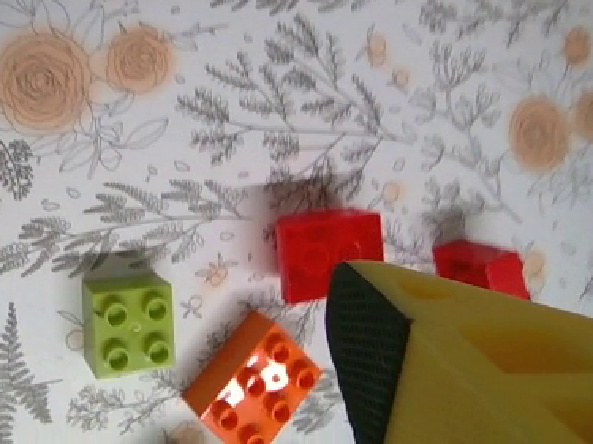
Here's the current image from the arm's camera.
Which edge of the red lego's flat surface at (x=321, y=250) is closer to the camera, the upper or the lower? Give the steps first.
Normal (right, down, forward): [0.47, 0.13, -0.88]
Result: upper
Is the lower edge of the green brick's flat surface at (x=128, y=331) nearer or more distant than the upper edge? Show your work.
Normal (right, down, forward): [0.51, 0.11, -0.85]
Result: more distant
